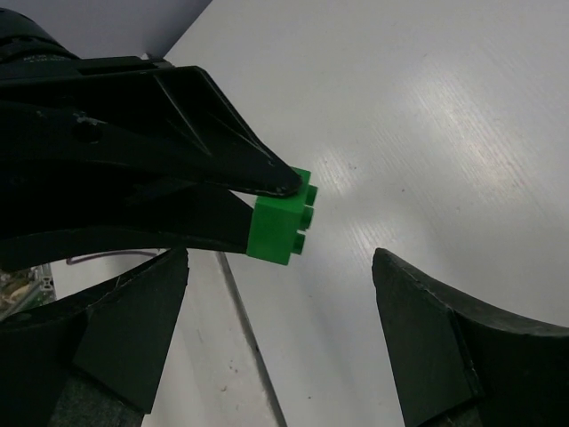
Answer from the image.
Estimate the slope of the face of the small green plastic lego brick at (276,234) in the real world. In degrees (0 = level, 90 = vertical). 47 degrees.
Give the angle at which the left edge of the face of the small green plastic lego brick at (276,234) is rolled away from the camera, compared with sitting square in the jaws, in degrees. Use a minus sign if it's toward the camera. 9
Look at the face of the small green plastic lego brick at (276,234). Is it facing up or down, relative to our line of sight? Down.
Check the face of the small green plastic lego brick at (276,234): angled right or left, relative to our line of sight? Left.
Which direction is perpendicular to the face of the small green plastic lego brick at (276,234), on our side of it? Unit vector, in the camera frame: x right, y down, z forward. (-0.18, 0.59, -0.79)
